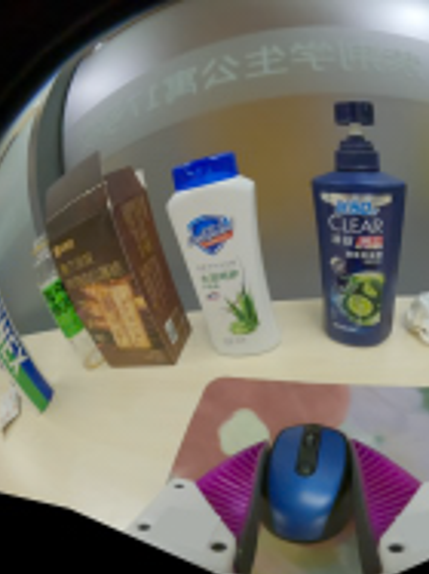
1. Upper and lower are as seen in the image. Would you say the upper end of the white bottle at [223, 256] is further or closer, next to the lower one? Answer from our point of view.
Closer
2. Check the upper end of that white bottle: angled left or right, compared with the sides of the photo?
Left
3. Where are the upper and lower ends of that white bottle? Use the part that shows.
[204, 158] and [249, 355]
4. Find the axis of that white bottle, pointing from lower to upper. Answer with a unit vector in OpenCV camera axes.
(-0.26, -0.87, -0.42)
